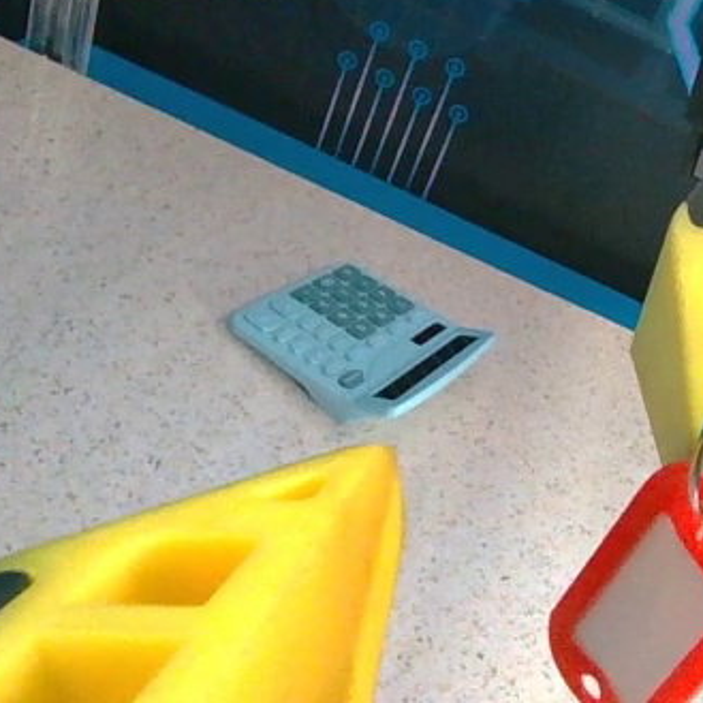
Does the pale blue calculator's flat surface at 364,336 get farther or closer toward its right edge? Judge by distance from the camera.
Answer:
farther
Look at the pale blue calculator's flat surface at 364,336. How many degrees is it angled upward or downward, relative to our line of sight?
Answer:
52° upward
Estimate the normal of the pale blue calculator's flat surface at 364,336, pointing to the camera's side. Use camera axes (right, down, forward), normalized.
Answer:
[0.14, -0.77, -0.62]
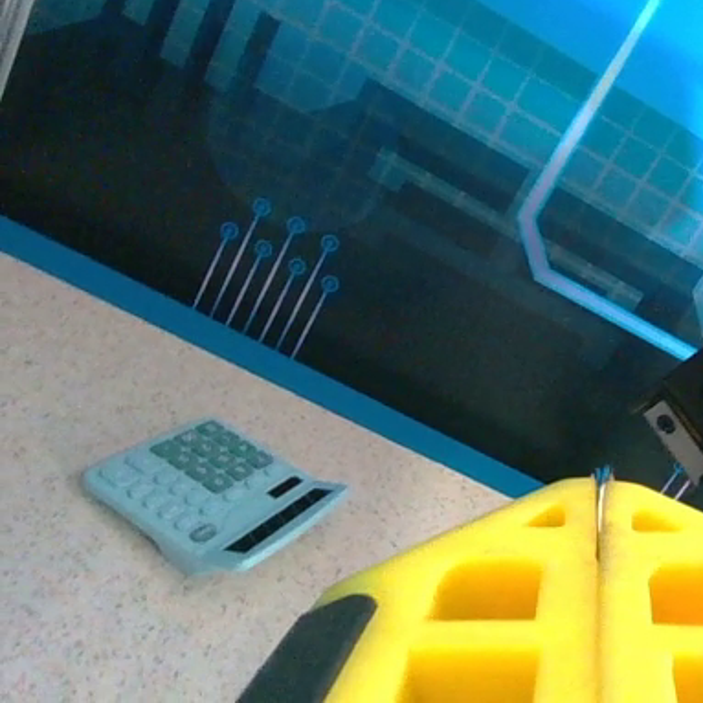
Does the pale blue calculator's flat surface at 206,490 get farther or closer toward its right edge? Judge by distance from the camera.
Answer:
farther
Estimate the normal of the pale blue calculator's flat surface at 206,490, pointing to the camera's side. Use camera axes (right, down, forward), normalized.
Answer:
[0.27, -0.84, -0.46]
